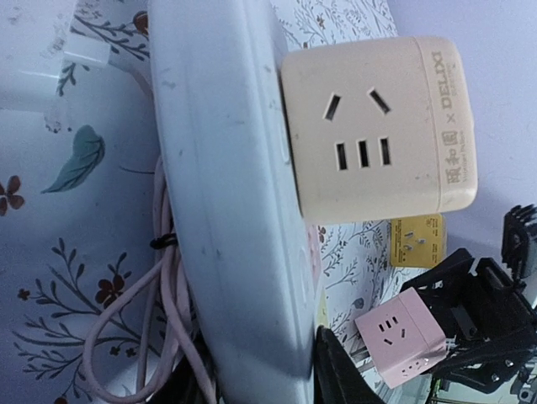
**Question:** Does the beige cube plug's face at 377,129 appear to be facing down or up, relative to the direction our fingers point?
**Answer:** up

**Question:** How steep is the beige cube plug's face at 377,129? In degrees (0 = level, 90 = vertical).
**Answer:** 61°

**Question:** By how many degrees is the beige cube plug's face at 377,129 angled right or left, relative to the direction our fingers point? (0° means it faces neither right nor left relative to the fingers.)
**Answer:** 13° left

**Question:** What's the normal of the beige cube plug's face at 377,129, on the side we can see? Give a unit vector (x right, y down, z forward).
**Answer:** [-0.21, 0.15, -0.97]

